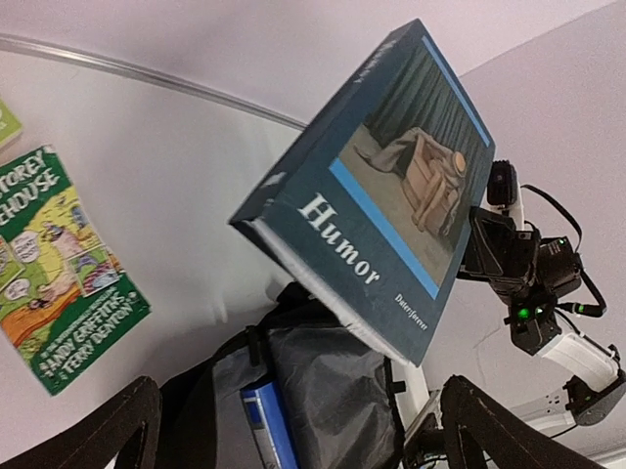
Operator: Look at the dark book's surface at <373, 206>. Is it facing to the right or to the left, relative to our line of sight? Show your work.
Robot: Normal (right, down, forward): x=0.60, y=-0.05, z=-0.80
Result: Right
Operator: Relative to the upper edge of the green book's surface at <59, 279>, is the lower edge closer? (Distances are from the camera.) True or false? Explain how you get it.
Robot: Normal (right, down, forward): x=0.75, y=-0.31, z=-0.59
Result: True
